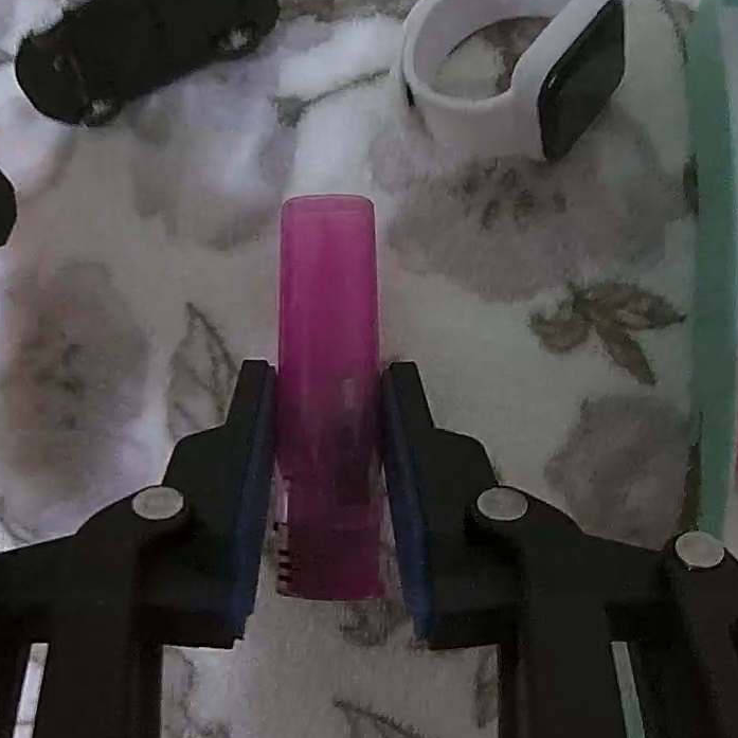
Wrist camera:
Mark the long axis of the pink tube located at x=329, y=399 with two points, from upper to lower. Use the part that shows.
x=329, y=195 and x=329, y=602
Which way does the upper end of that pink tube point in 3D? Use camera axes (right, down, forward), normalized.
(-0.01, -0.99, 0.11)
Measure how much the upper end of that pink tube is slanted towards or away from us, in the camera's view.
away from us by 4°
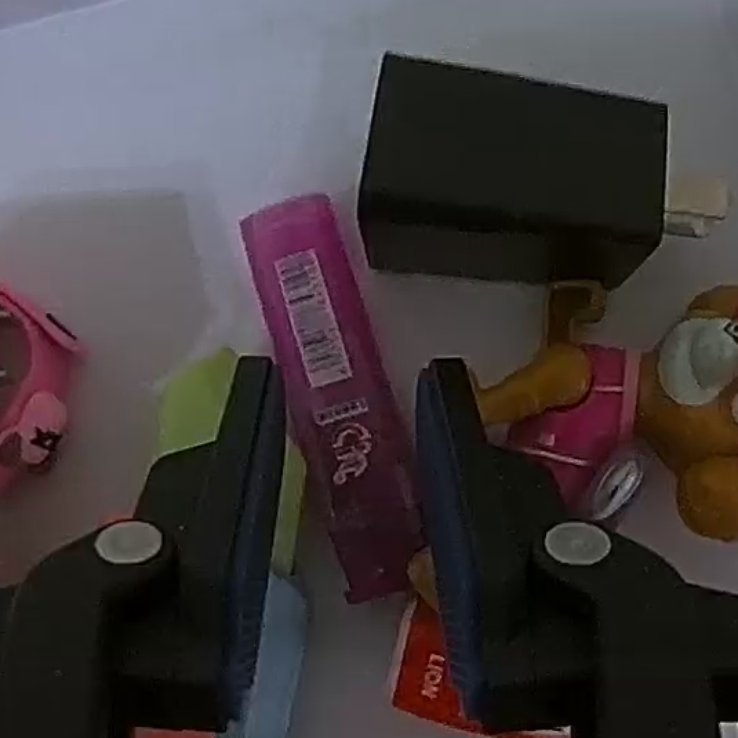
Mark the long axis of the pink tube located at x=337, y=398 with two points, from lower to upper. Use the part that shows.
x=392, y=594 and x=285, y=200
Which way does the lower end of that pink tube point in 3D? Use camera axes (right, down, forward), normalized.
(0.26, 0.95, -0.17)
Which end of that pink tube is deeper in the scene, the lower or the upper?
the upper end
